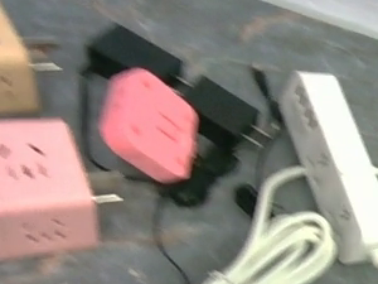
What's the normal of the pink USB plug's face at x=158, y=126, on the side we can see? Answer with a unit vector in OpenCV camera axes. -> (0.75, -0.30, -0.59)
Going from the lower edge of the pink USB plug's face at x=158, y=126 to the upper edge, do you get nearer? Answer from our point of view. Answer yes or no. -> No.
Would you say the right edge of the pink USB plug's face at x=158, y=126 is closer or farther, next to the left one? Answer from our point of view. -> Farther.
